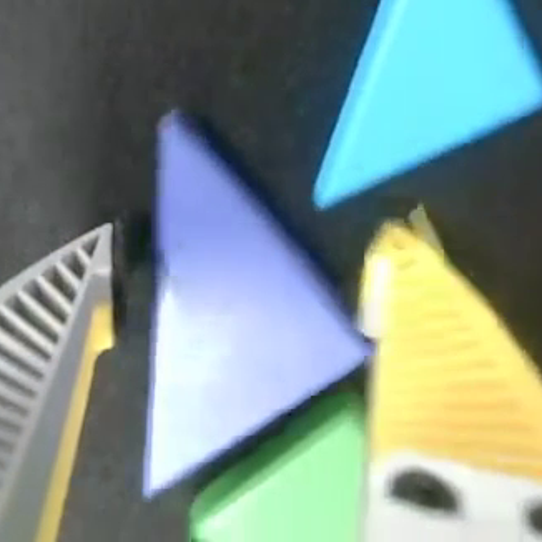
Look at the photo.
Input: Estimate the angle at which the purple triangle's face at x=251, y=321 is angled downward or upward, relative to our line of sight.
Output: down by 29 deg
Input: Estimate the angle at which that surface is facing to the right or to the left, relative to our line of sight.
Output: left by 1 deg
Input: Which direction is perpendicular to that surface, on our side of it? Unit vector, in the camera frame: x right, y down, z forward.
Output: (0.01, 0.43, -0.90)
